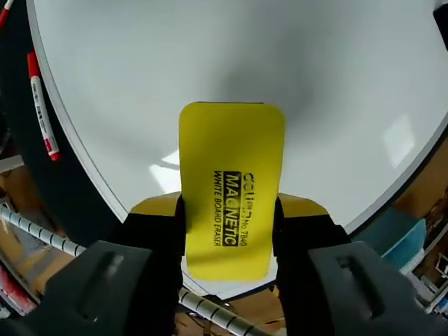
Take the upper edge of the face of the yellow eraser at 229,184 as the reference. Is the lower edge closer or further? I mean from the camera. further
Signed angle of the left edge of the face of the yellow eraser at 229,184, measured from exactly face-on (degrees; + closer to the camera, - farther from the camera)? 1
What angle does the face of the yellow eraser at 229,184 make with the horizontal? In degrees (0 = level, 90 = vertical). 5°
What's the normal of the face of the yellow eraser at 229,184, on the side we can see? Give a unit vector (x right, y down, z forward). [-0.01, 0.23, -0.97]
